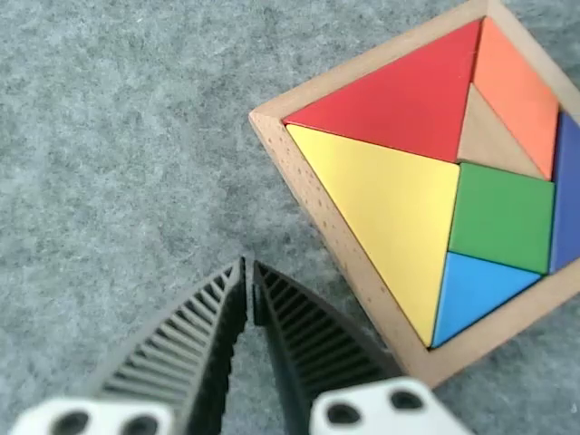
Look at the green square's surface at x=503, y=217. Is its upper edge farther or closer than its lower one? Farther.
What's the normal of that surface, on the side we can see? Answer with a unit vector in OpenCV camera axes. (-0.02, -0.24, -0.97)
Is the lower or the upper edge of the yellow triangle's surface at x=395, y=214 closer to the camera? The lower edge.
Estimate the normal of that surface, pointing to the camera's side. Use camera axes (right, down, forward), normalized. (0.00, -0.26, -0.96)
